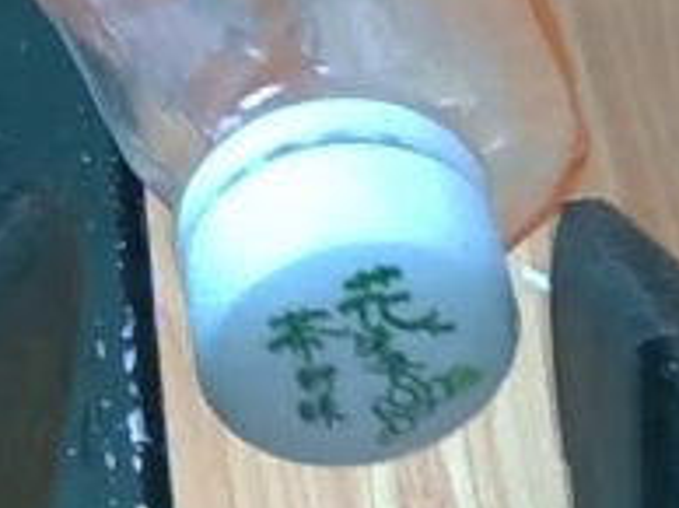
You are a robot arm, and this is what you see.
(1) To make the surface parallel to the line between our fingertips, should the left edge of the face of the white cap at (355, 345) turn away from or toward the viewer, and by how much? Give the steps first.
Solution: Normal (right, down, forward): [0.10, 0.59, -0.80]
Line between the fingertips: [1.00, 0.00, -0.04]
Result: Turn it 7° away from the viewer.
